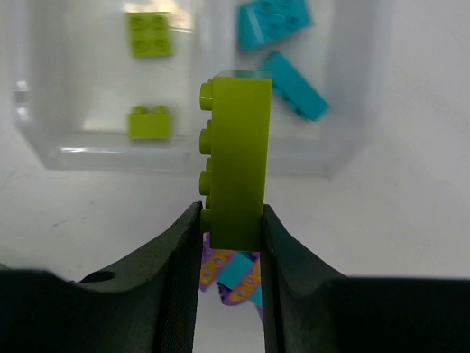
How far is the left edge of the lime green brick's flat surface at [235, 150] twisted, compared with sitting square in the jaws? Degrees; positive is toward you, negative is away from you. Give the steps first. Normal (right, down, forward): [-0.07, 0.34, -0.94]
Line between the fingertips: [1.00, 0.01, -0.04]
Result: -1
